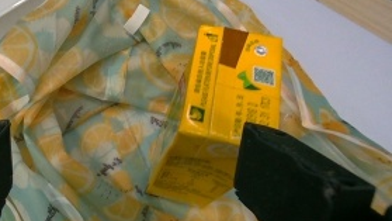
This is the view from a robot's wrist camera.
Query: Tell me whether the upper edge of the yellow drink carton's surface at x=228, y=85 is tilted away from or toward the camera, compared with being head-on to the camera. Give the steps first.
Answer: Normal (right, down, forward): [0.25, -0.48, -0.84]
Result: Away
